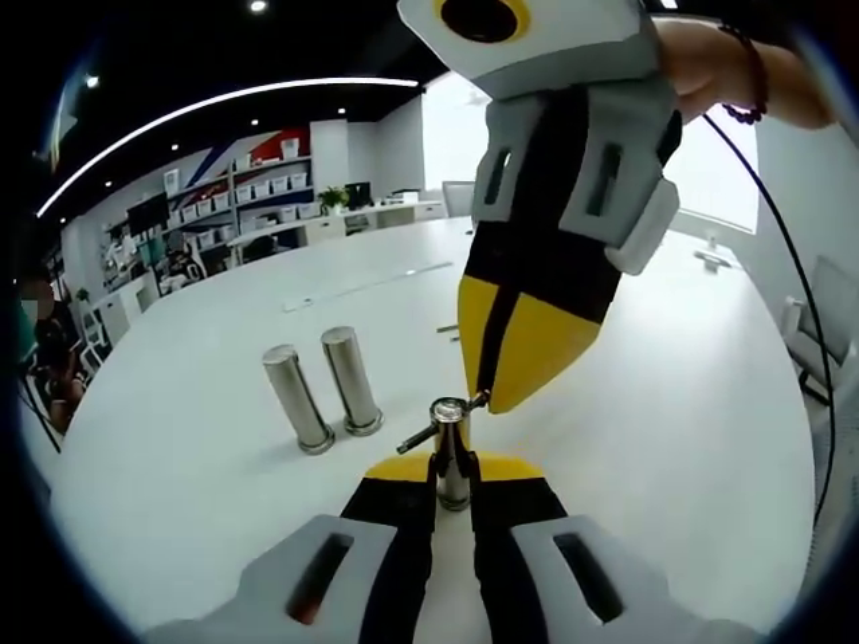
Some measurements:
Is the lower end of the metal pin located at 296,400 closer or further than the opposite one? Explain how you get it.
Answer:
Ends: lower 322,452; upper 274,347
Axis, upper to lower (right, down, forward): [0.09, 0.90, 0.44]
Result: Further.
